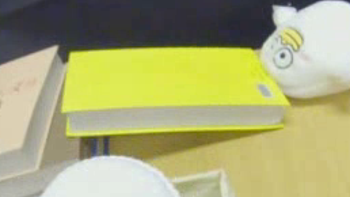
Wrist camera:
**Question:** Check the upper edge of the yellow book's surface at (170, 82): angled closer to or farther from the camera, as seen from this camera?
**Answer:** farther from the camera

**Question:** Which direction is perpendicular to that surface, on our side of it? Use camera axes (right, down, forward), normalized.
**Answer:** (0.04, -0.83, -0.56)

